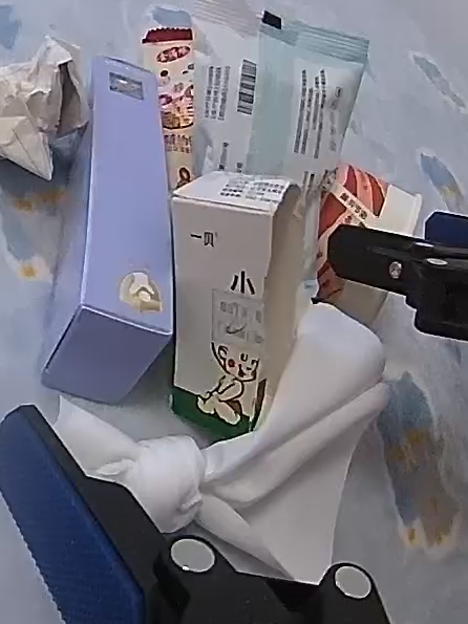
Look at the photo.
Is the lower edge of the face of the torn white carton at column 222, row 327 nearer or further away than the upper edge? further away
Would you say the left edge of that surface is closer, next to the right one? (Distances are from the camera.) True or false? false
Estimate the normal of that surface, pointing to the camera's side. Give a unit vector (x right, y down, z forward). (-0.41, 0.44, -0.80)
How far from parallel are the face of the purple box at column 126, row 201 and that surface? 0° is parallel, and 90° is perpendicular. 86 degrees
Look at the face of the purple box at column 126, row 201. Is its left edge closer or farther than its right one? closer
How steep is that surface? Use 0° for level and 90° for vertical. 0 degrees
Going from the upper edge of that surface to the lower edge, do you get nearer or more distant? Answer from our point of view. nearer
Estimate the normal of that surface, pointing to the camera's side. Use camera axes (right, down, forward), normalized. (0.48, -0.59, -0.65)
